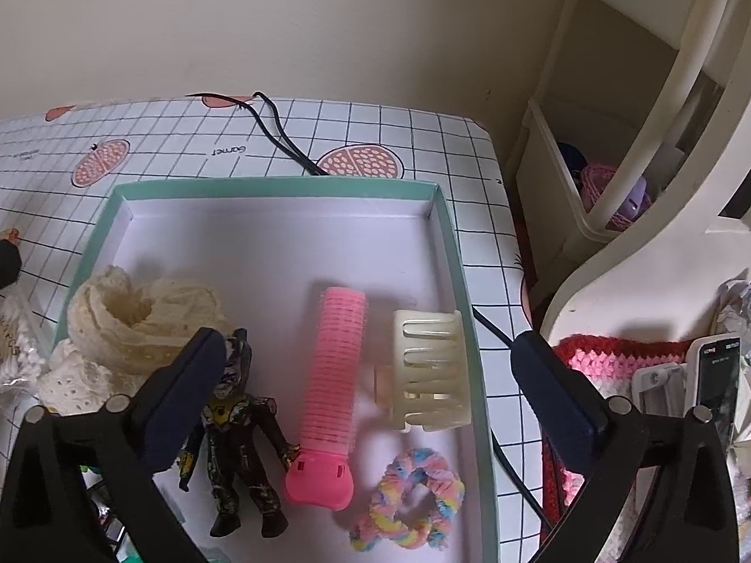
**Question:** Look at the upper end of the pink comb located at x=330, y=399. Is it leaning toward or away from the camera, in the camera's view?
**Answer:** away from the camera

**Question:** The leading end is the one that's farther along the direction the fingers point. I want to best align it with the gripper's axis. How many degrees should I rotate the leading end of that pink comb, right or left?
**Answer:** turn it left by 7°

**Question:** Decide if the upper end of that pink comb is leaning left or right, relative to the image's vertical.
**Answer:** right

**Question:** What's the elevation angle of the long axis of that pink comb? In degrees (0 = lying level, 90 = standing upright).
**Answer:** 1°

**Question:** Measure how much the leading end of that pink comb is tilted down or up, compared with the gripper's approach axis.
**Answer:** up by 34°

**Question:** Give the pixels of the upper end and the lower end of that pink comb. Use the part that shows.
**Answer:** x=346, y=288 and x=315, y=507

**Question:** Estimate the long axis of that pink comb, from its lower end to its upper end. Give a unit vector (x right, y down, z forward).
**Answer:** x=0.08, y=-0.84, z=0.54

